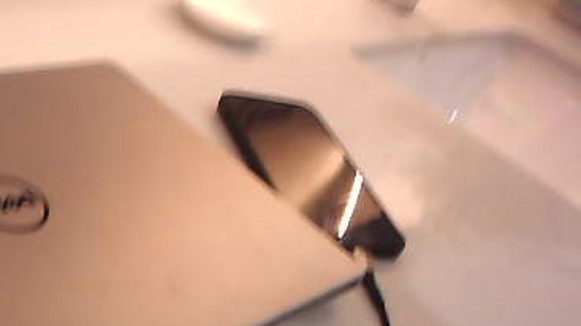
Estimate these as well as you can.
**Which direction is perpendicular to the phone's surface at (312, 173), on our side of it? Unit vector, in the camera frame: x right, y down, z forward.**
x=0.41, y=-0.79, z=-0.44

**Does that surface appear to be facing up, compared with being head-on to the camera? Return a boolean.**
true

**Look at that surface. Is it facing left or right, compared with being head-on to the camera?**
right

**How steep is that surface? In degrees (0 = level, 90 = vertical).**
1 degree

